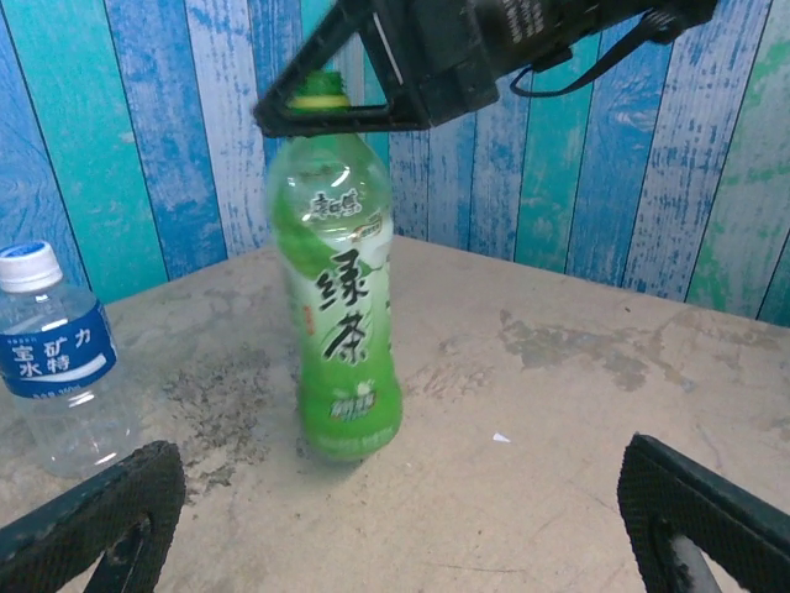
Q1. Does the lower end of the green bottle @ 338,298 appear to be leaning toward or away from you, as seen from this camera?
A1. away

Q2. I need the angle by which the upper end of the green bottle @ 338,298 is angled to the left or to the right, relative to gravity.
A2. 4° left

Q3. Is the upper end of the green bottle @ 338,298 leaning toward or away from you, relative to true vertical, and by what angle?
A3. 0°

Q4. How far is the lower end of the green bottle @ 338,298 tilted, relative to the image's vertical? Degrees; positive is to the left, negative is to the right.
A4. -7

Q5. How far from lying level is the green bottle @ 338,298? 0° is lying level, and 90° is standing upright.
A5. 86°

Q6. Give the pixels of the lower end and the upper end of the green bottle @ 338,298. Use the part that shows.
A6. 358,459 and 319,136

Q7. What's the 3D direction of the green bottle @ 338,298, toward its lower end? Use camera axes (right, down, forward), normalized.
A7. [0.05, 0.89, 0.45]

